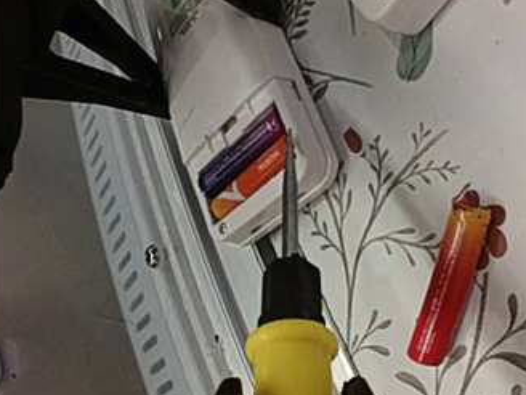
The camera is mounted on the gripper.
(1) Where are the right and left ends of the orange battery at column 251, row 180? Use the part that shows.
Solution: column 291, row 144 and column 212, row 215
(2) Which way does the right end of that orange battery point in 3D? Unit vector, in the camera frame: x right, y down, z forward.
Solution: (0.59, -0.51, -0.62)
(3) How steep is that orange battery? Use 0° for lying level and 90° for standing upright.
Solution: 2°.
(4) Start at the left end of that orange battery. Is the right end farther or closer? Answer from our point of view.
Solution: Closer.
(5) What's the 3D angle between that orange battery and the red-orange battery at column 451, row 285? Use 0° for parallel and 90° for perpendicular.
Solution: 42°.
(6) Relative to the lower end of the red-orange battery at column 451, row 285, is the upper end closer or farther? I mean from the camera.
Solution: Closer.
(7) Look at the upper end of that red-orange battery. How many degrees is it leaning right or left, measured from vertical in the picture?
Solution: Right by 17°.
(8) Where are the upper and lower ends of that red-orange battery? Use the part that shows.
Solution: column 474, row 206 and column 425, row 365
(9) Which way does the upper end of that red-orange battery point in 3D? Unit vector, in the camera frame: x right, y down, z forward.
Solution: (0.22, -0.96, -0.20)
